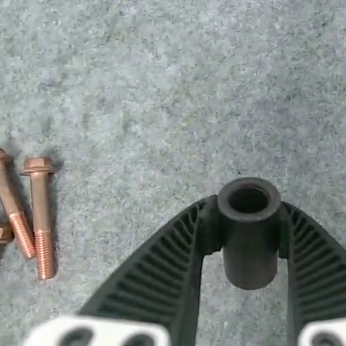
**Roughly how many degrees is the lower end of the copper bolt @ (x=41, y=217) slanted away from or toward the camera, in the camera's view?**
toward by 2°

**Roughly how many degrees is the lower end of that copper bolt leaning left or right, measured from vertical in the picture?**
right by 5°

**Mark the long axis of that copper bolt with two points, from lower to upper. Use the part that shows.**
(x=47, y=278) and (x=36, y=157)

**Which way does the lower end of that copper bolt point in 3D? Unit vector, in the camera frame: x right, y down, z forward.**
x=0.13, y=0.99, z=-0.10

